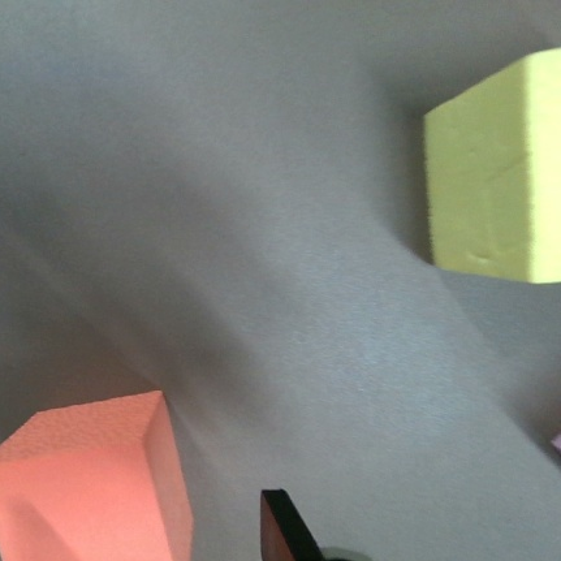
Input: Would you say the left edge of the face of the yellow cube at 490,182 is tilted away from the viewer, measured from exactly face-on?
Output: yes
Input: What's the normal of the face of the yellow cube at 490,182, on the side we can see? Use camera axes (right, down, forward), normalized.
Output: (-0.98, 0.12, -0.13)
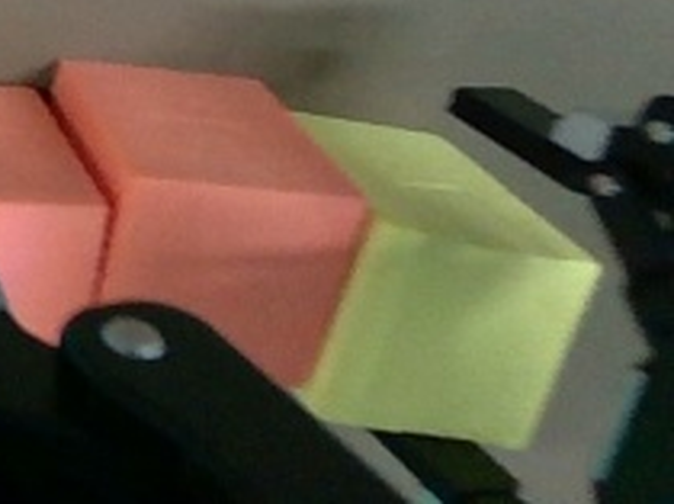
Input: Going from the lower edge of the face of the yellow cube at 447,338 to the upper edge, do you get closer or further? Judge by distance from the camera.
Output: closer
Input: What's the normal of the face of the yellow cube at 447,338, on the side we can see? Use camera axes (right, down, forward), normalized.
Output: (0.44, 0.57, -0.70)
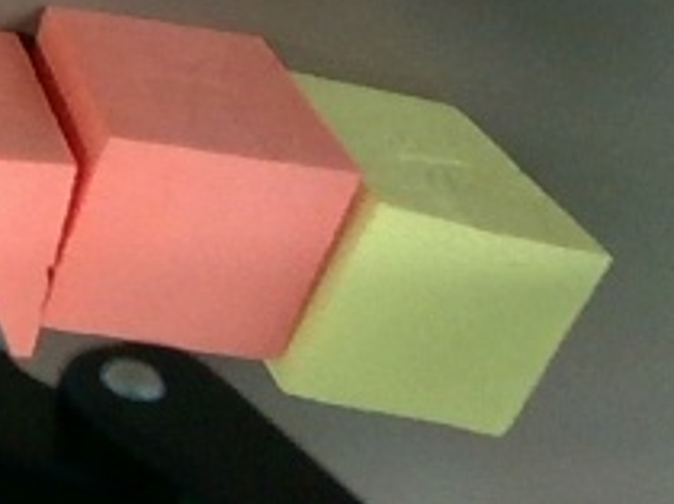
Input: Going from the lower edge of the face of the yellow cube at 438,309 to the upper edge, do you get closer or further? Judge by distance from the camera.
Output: closer
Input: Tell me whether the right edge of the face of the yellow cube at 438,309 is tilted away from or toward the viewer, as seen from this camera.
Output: away from the viewer
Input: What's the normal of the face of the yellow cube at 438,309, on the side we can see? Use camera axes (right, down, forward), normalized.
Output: (0.37, 0.63, -0.68)
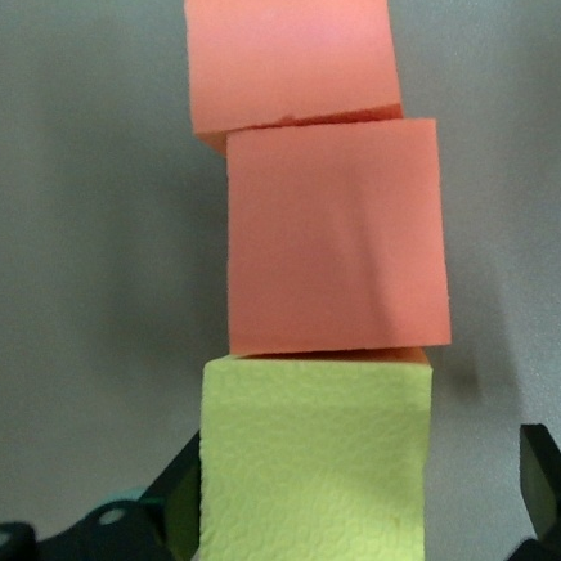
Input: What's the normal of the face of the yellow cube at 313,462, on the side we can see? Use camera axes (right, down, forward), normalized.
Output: (-0.28, -0.07, -0.96)
